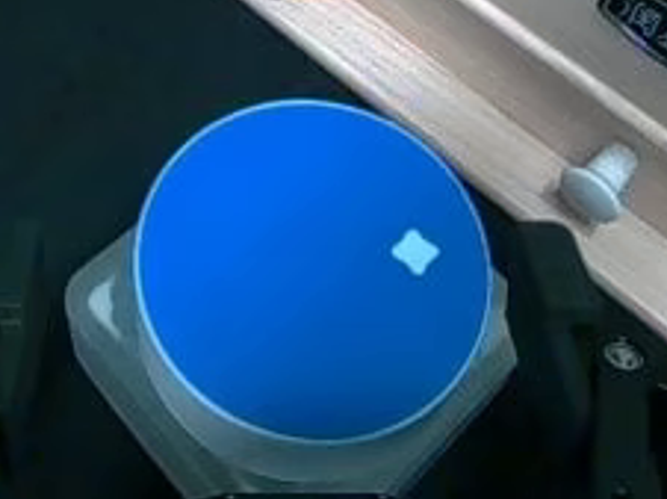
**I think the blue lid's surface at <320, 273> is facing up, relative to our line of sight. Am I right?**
yes

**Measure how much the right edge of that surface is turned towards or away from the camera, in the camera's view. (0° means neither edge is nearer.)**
away by 4°

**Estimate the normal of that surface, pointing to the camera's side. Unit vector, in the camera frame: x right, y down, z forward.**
[0.08, -0.42, -0.91]

